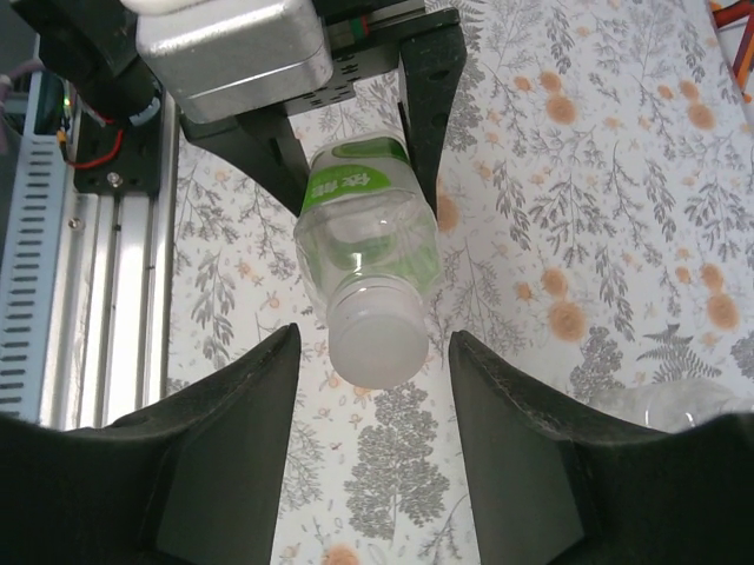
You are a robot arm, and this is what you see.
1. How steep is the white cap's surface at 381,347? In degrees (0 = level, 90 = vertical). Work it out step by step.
Normal (right, down, forward): x=0.03, y=0.45, z=-0.89
Up: x=0.18, y=-0.29, z=-0.94
Result: 45°.
